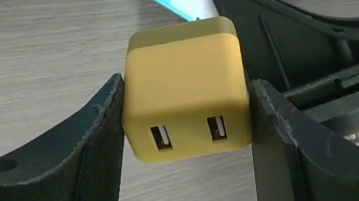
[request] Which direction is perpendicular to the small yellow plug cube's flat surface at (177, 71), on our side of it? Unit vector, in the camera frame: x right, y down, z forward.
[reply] (-0.16, -0.54, -0.83)
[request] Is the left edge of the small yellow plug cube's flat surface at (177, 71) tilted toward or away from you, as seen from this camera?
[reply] Away from me
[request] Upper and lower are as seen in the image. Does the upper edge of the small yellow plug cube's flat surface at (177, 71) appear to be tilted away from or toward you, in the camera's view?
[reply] Away from me
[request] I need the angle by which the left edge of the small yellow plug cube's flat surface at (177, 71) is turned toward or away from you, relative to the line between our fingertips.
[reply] 8 degrees away from me
